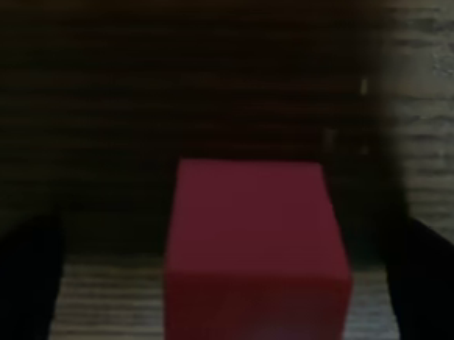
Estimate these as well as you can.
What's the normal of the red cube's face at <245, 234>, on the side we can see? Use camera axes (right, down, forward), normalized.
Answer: (0.03, -0.80, -0.60)
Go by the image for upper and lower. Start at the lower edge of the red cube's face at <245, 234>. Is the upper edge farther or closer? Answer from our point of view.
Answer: Farther
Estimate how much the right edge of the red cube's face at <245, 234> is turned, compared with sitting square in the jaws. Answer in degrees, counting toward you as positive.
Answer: -2
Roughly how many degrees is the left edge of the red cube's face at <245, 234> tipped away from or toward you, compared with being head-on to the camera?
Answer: Toward by 4 degrees
